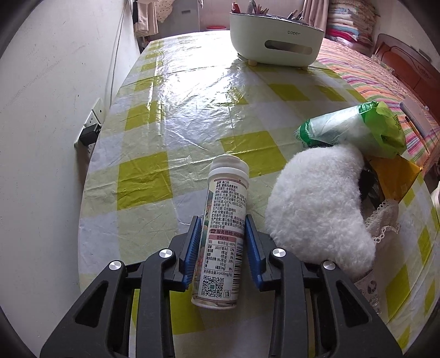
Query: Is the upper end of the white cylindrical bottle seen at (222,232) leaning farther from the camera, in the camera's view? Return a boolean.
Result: true
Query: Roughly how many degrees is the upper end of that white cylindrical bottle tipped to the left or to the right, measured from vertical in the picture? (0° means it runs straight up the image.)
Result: right by 5 deg
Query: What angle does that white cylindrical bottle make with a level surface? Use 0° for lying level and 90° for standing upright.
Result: 0 deg
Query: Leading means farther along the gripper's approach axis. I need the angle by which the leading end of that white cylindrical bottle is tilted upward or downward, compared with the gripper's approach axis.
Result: up by 44 deg
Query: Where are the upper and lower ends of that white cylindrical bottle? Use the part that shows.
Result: (228,154) and (215,309)
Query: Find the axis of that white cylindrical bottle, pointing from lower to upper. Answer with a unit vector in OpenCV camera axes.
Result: x=0.08, y=-0.85, z=0.53
